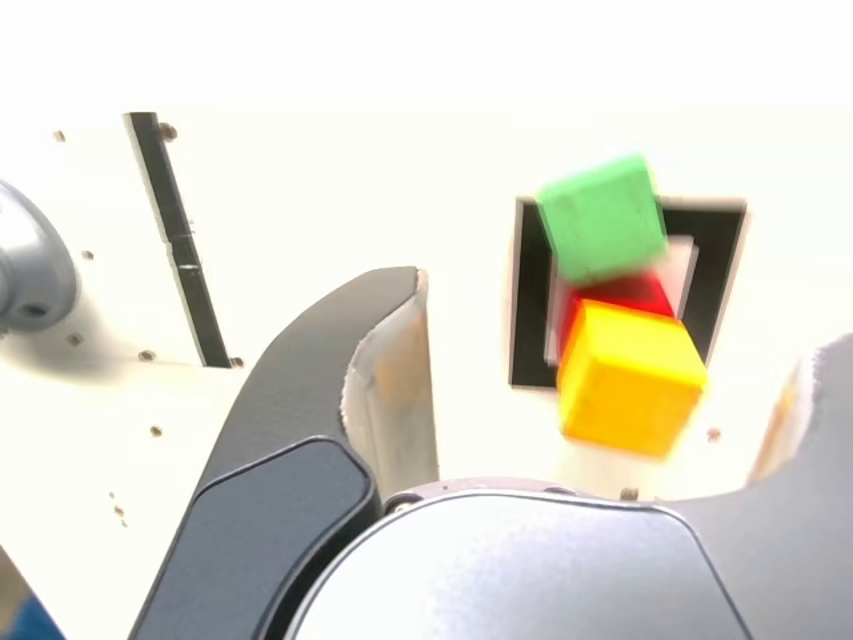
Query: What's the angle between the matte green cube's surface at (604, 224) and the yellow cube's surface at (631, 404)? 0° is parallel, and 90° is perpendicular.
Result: 3 deg.
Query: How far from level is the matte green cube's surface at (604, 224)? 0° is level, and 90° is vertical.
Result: 3 deg.
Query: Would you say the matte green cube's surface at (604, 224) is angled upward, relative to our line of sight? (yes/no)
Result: No.
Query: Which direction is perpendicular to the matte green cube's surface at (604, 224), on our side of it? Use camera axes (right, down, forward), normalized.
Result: x=-0.17, y=0.45, z=-0.88
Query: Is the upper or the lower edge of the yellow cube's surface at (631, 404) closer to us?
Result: Upper.
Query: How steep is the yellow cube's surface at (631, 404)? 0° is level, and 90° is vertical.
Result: 1 deg.
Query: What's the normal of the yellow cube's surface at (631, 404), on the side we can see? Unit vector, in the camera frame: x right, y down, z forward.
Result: x=-0.19, y=0.49, z=-0.85
